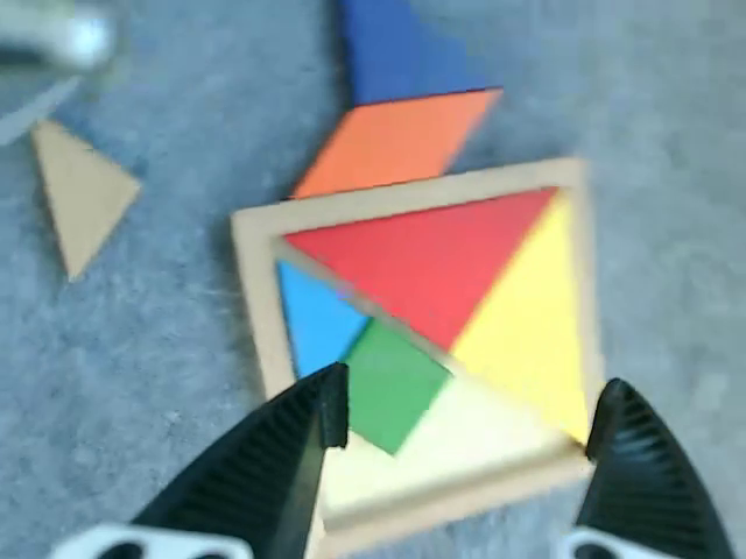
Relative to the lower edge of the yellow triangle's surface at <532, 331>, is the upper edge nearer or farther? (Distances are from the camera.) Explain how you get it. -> Normal (right, down, forward): [0.25, 0.12, -0.96]
Result: Nearer.
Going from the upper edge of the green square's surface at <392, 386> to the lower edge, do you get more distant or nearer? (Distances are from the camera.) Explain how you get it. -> Normal (right, down, forward): [0.22, 0.10, -0.97]
Result: More distant.
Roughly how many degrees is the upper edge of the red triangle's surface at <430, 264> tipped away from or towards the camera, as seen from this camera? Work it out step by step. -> Normal (right, down, forward): [0.23, 0.11, -0.97]
Result: Towards by 5°.
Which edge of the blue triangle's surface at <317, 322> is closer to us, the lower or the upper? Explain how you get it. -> Normal (right, down, forward): [0.23, 0.12, -0.97]
Result: Upper.
